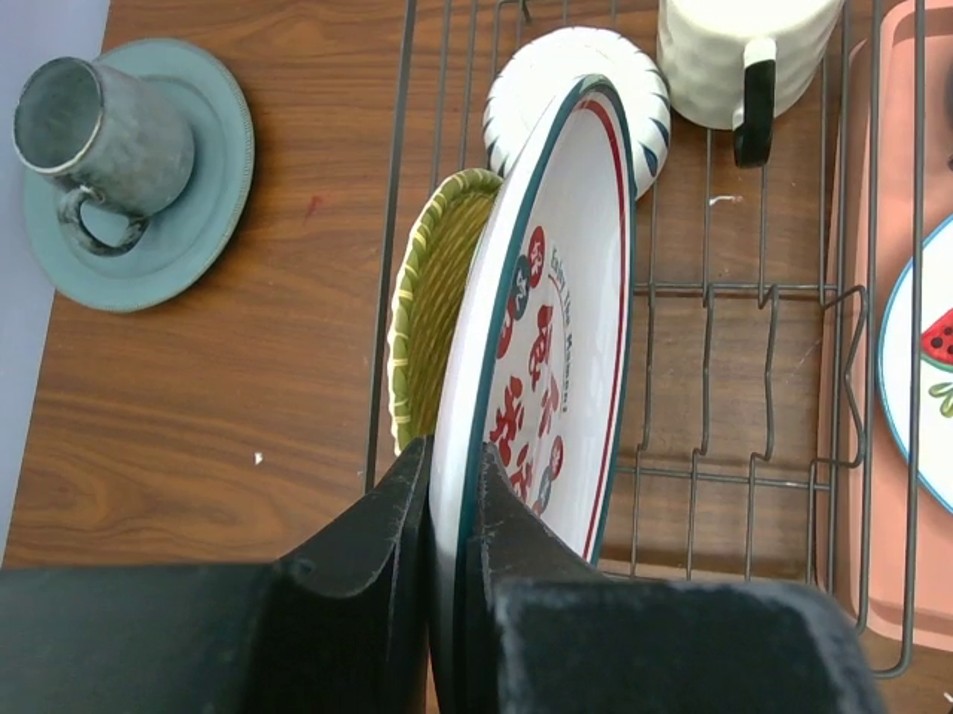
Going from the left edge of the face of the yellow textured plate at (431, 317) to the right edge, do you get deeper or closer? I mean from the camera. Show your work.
Normal (right, down, forward): (0.93, 0.01, -0.38)
Result: deeper
